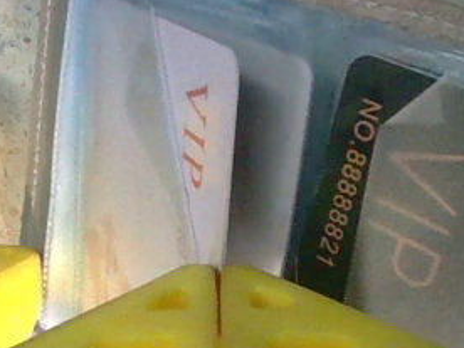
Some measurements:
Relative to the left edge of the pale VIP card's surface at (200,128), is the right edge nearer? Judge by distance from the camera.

Yes.

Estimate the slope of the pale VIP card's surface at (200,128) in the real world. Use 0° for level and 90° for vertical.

10 degrees.

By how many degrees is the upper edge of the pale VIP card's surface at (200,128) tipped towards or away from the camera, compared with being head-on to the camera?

0 degrees.

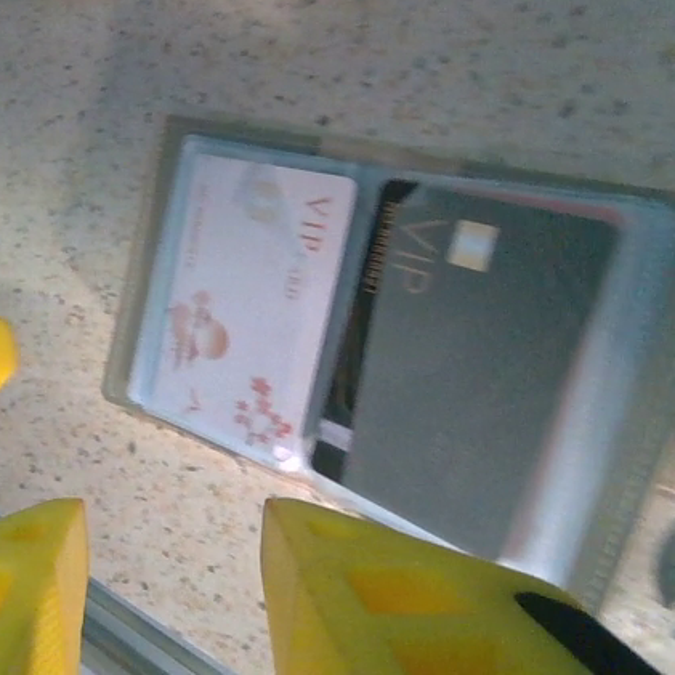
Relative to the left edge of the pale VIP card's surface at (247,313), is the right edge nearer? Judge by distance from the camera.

Yes.

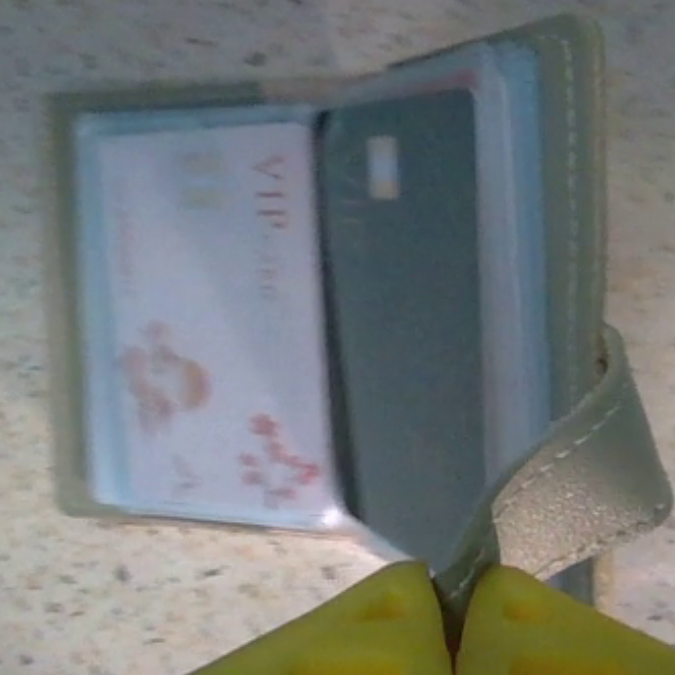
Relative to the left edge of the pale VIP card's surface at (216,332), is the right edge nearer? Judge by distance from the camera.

Yes.

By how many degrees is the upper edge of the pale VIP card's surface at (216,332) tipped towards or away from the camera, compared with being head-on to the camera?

Towards by 10 degrees.

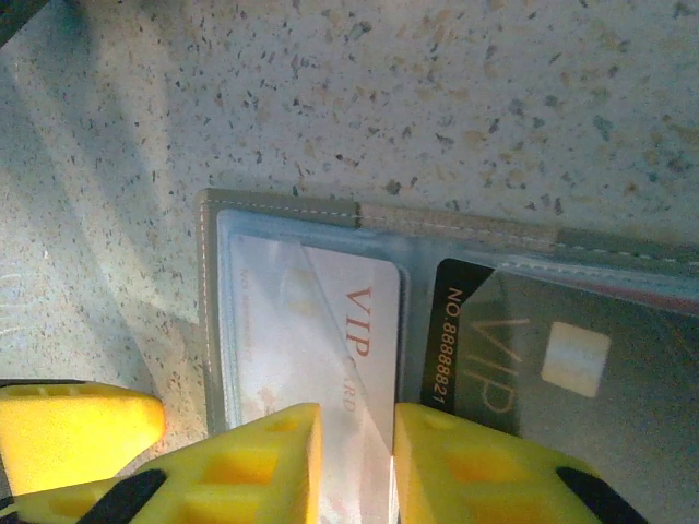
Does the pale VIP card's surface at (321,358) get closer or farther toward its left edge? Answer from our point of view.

Farther.

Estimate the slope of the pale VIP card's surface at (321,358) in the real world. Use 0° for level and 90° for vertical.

0 degrees.

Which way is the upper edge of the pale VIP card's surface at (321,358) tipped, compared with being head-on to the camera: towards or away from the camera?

Towards.

